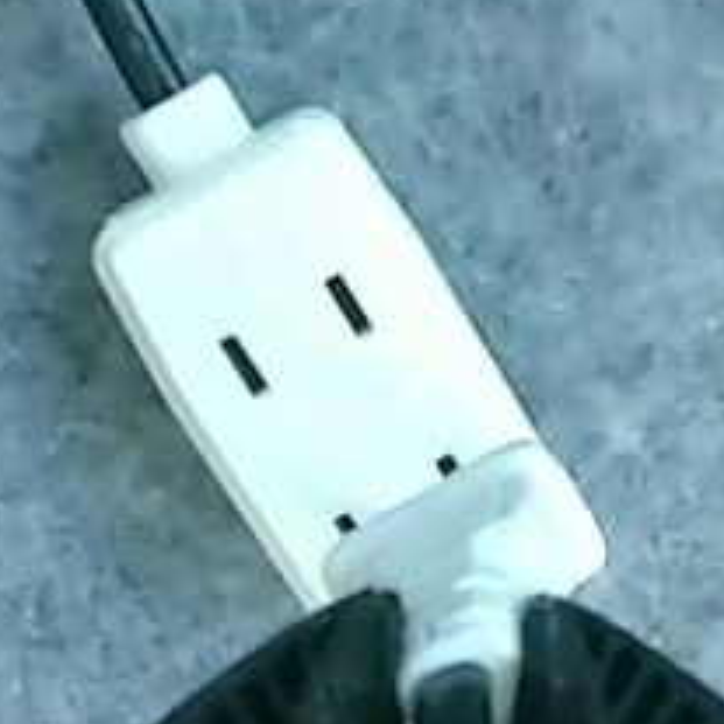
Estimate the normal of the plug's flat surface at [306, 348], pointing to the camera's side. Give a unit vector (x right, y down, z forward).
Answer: [-0.03, 0.16, -0.99]
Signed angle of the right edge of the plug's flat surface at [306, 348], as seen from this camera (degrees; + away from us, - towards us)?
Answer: -4
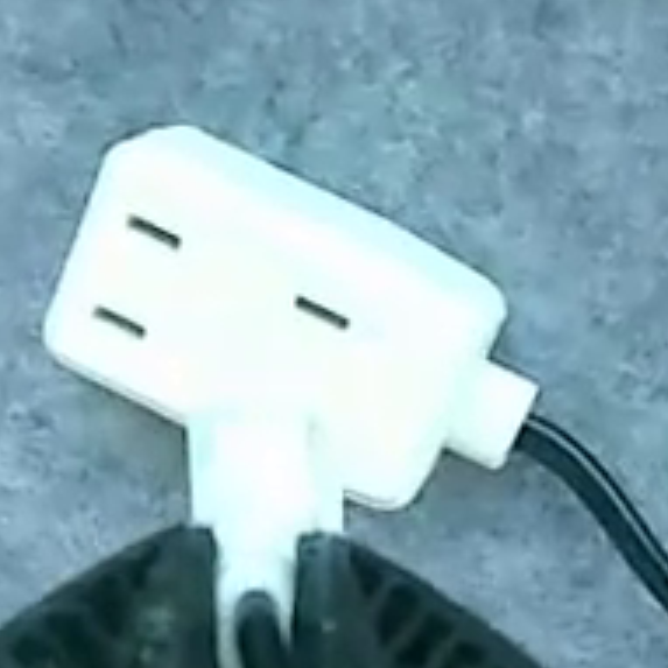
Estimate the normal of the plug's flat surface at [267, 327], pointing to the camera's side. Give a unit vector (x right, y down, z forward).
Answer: [-0.28, 0.25, -0.93]
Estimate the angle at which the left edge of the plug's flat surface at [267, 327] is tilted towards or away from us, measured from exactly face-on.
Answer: away from us by 19°
